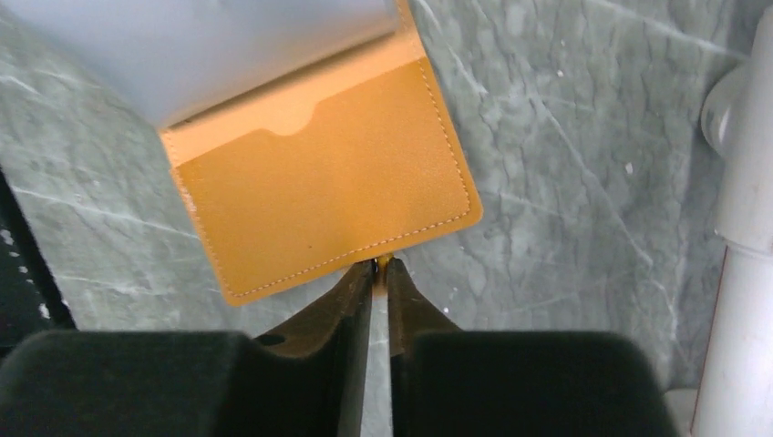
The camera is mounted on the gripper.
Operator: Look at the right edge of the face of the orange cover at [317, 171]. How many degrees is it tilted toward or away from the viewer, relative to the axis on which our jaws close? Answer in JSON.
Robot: {"direction": "toward", "degrees": 6}
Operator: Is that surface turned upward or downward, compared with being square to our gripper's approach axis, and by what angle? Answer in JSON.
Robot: {"direction": "up", "degrees": 44}
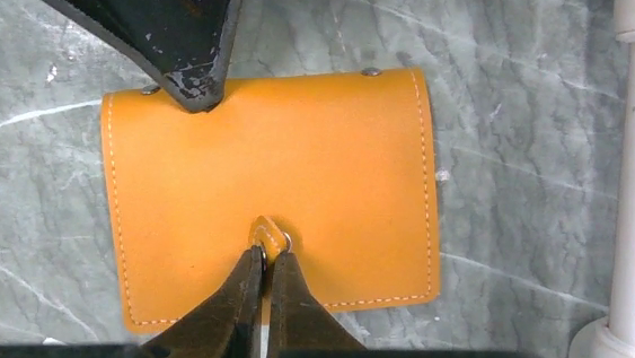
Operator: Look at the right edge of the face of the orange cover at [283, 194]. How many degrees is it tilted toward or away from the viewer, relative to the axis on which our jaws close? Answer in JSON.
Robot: {"direction": "away", "degrees": 4}
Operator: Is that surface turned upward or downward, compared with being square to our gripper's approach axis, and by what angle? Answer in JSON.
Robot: {"direction": "up", "degrees": 45}
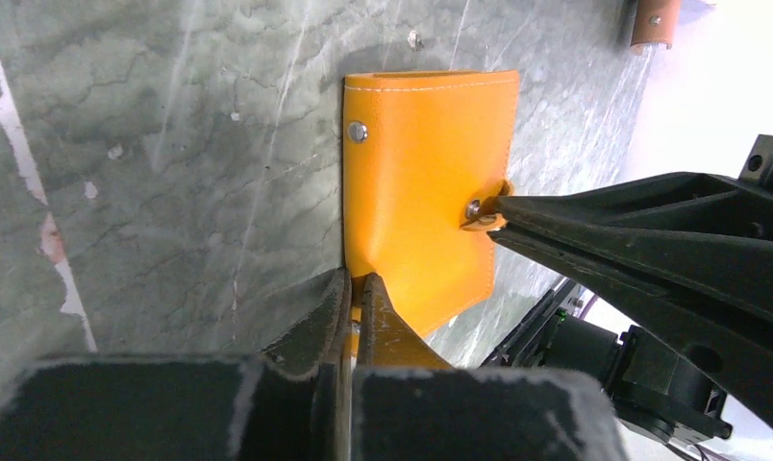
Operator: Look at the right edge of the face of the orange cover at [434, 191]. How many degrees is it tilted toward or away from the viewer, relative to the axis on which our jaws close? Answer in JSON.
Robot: {"direction": "away", "degrees": 39}
